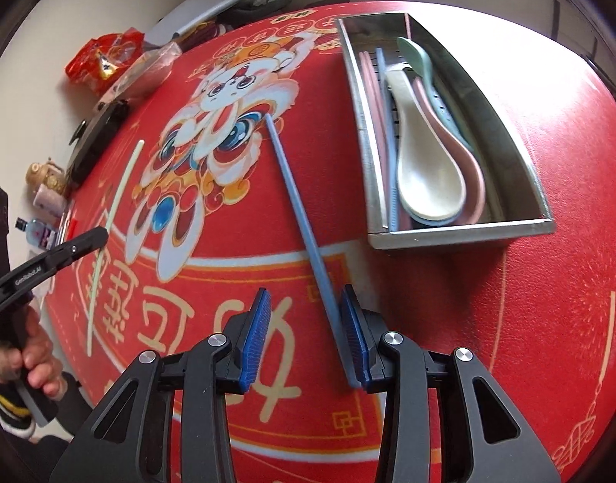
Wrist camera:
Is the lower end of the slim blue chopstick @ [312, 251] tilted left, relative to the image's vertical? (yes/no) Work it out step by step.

Ends: lower [356, 388]; upper [267, 114]
Result: no

